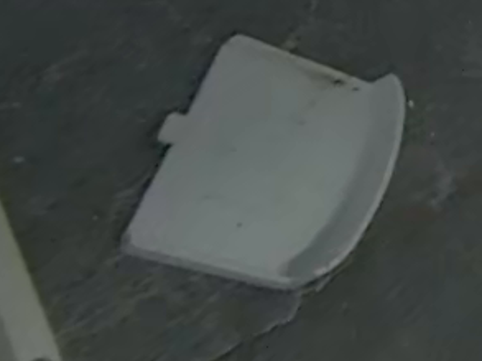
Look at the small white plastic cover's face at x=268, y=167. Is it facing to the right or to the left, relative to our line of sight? right
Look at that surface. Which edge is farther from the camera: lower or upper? upper
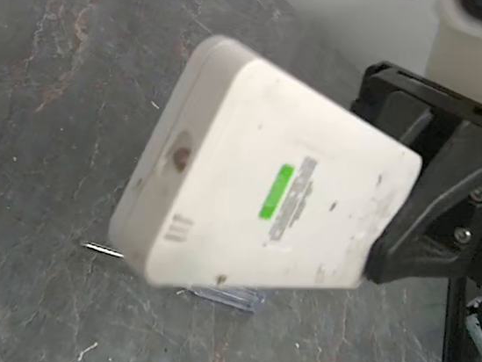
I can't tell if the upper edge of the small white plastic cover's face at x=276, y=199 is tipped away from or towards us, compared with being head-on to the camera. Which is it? towards
